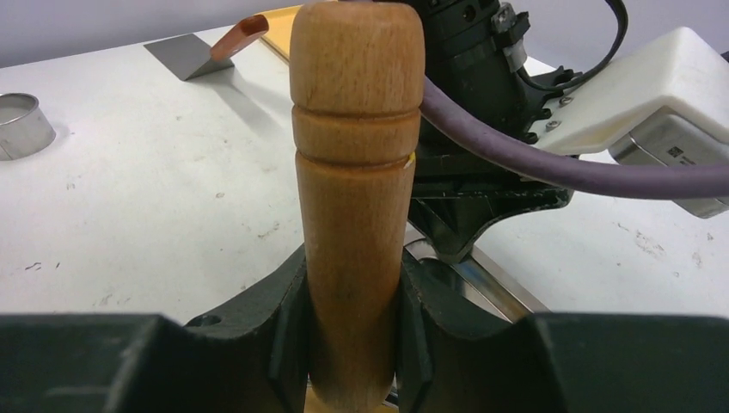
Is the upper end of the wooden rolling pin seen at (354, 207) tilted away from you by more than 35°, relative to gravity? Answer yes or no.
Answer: No
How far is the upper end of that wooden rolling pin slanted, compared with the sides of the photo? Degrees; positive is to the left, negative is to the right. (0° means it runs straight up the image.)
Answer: -1
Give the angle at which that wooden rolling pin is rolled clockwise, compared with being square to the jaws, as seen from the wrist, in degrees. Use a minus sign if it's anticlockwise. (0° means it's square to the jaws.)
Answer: 1
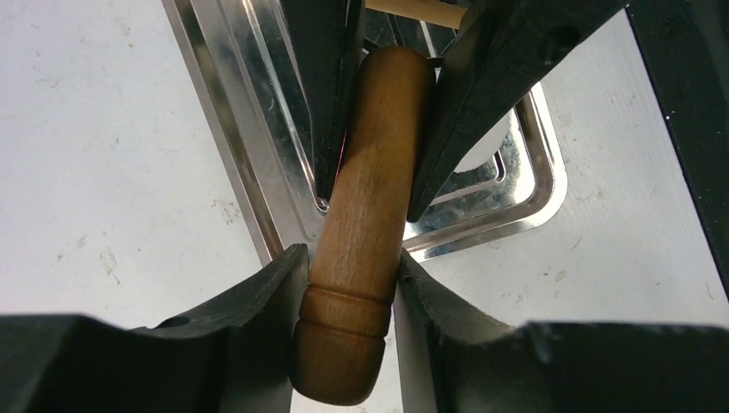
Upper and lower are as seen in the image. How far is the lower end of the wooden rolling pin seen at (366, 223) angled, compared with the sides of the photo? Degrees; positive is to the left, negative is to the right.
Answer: 12
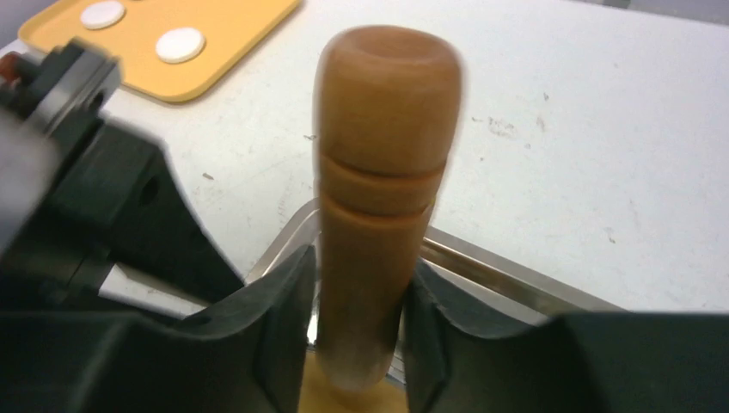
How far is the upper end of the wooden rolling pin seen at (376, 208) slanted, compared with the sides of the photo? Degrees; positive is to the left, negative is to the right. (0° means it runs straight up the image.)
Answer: -7
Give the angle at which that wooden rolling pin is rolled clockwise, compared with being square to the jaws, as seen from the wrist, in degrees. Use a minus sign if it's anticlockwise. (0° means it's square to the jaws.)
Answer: 4
